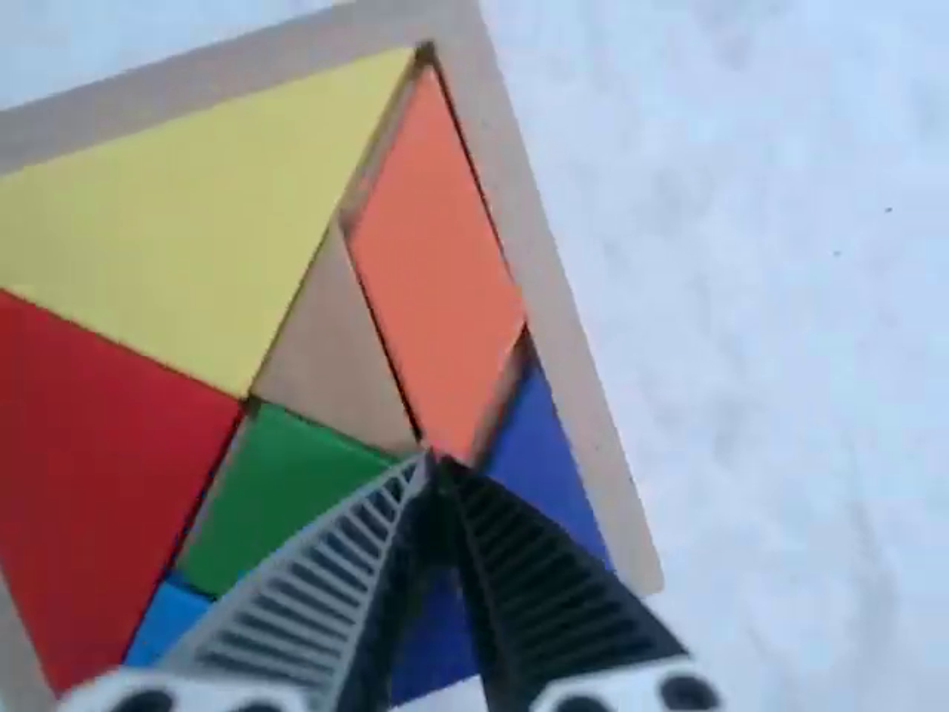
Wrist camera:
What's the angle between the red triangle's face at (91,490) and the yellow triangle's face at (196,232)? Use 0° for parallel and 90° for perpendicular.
3°.

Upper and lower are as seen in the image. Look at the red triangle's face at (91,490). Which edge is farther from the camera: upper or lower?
Lower.

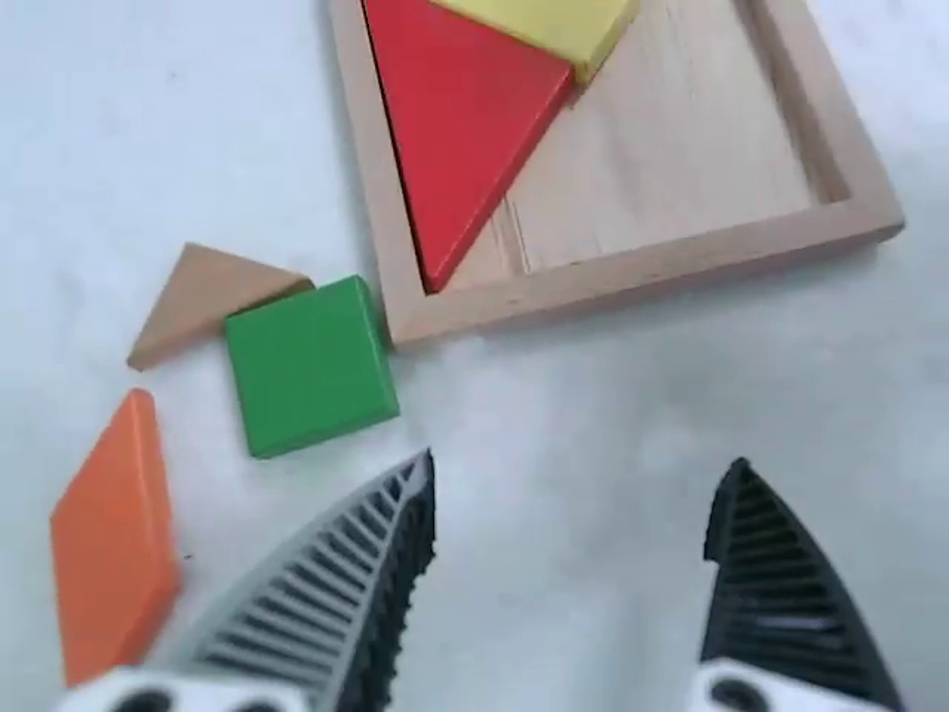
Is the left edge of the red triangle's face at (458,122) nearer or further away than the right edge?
Further away.

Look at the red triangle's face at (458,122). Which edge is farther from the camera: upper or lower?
Upper.

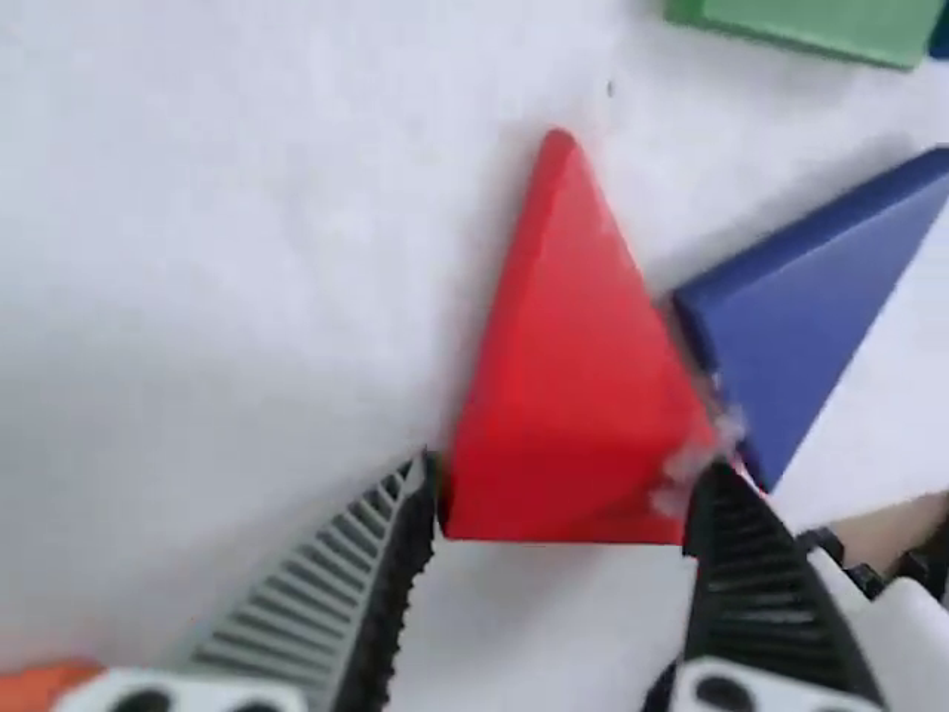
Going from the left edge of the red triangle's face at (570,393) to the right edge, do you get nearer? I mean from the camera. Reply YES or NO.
NO

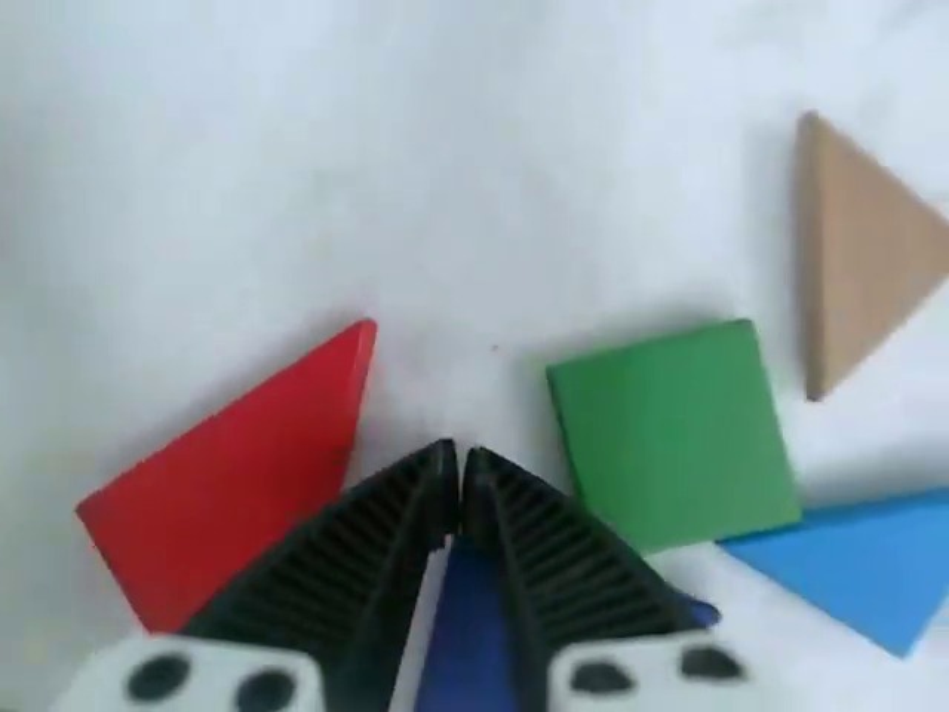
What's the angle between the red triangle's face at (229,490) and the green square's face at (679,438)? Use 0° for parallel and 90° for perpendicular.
2°.

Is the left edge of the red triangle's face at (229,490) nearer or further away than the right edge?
Further away.

